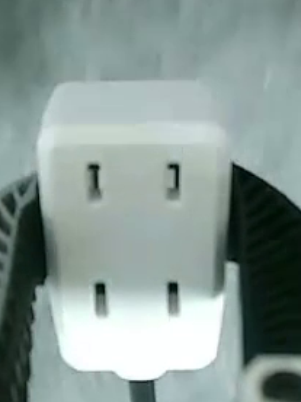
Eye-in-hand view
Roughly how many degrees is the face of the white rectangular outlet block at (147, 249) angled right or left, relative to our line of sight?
Left by 3°.

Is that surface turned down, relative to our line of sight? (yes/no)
Yes.

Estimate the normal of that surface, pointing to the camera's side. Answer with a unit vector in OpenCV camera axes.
[-0.04, 0.50, -0.86]

